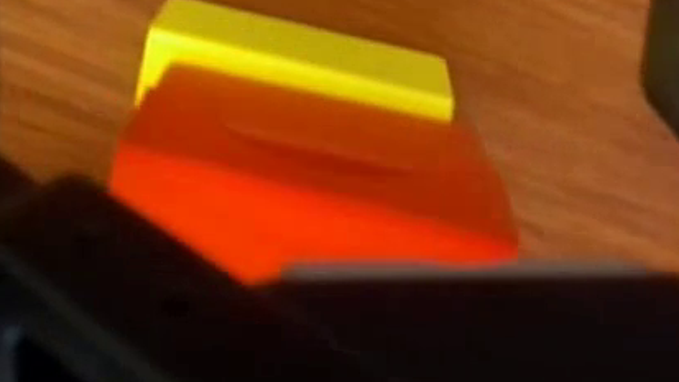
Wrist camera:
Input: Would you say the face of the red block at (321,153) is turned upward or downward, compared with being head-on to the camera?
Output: Up.
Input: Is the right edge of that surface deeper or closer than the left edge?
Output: Deeper.
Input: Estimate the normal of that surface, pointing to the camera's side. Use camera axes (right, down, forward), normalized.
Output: (0.20, -0.93, -0.32)
